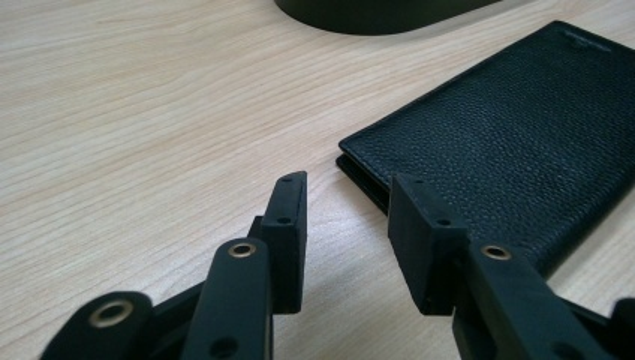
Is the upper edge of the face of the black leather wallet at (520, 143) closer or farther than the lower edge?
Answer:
Farther
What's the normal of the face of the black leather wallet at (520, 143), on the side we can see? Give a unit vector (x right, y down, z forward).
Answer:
[-0.01, -0.60, -0.80]
